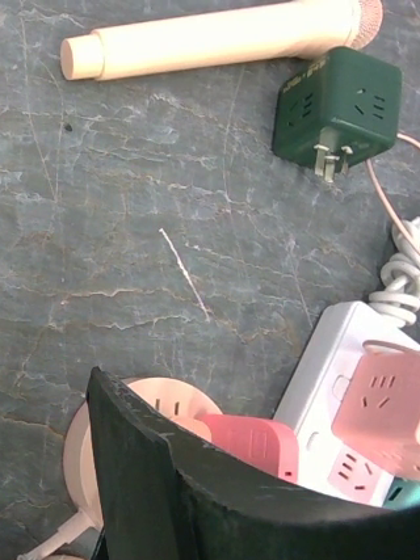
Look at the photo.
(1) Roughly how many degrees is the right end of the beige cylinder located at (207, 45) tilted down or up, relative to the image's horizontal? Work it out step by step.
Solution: Ends: right (380, 30); left (60, 58)
Result: 5 deg up.
